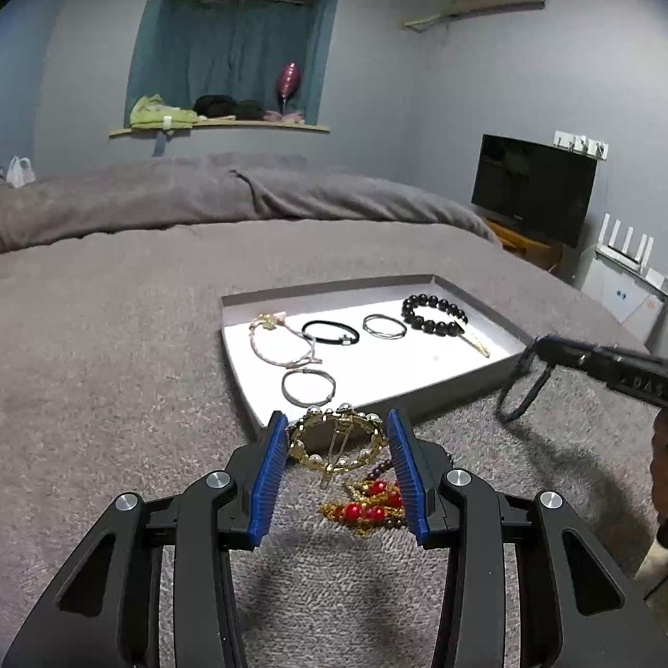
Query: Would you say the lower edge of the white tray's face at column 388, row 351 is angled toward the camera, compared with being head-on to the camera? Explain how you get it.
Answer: Normal (right, down, forward): (0.09, -0.83, -0.54)
Result: yep
